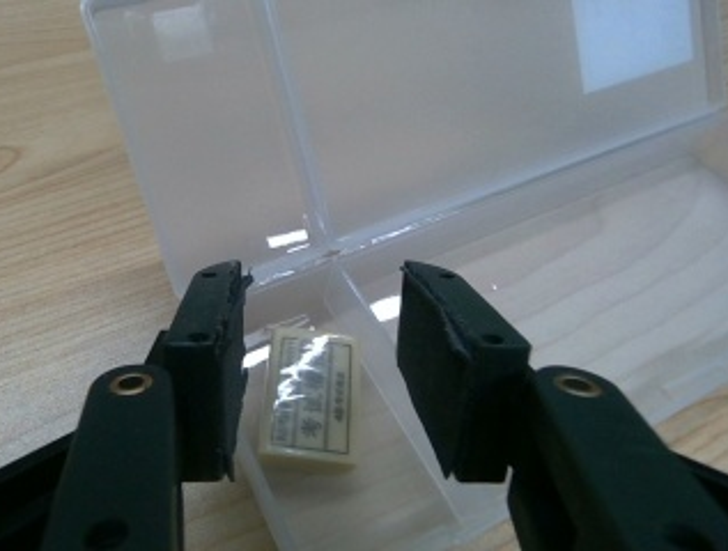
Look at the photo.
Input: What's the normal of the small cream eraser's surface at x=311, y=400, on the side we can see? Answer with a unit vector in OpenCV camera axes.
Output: x=0.19, y=-0.60, z=-0.78
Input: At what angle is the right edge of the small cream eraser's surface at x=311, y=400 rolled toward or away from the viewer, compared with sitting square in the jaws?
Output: away from the viewer by 3°
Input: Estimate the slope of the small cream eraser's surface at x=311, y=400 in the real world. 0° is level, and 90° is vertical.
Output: 4°
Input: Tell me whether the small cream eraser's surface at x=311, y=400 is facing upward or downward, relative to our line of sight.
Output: upward
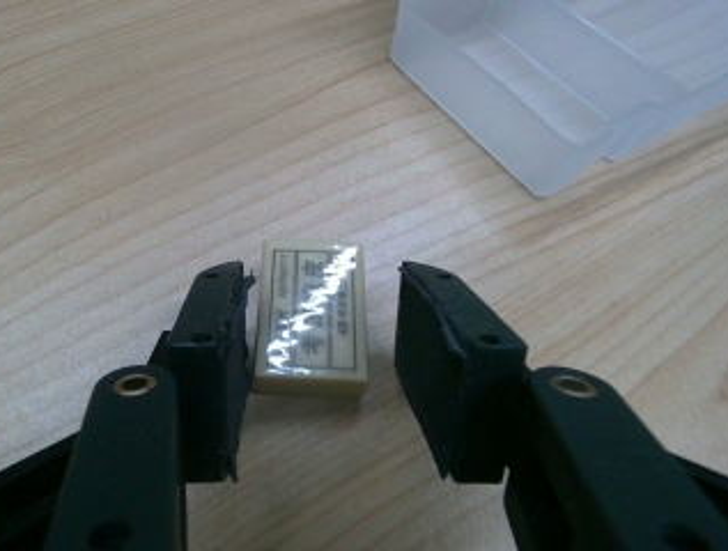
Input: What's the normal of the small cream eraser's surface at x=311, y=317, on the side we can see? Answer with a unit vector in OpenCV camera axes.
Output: x=0.12, y=-0.52, z=-0.84
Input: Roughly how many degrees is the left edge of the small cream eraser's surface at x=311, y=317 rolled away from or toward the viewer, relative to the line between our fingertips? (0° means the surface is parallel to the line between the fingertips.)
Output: away from the viewer by 2°
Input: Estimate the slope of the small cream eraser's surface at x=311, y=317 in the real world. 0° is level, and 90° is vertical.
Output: 4°
